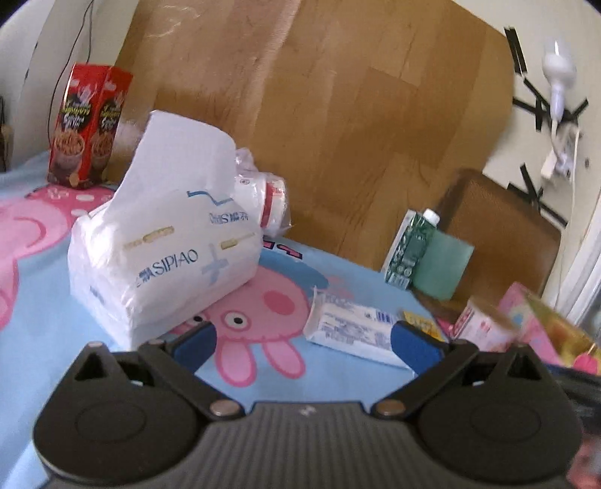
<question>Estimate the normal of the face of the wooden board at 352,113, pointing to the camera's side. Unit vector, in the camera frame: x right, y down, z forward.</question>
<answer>[-0.11, 0.36, -0.93]</answer>
